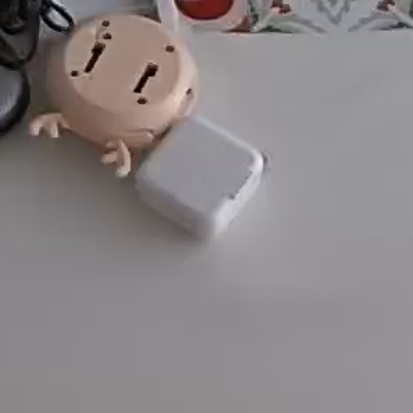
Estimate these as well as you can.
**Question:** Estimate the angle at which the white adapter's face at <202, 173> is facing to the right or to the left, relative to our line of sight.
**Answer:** 1 degree right.

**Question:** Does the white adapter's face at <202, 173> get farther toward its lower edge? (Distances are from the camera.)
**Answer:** Nope.

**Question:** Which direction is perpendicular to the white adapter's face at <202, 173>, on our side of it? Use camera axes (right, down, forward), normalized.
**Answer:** x=0.02, y=-0.36, z=-0.93

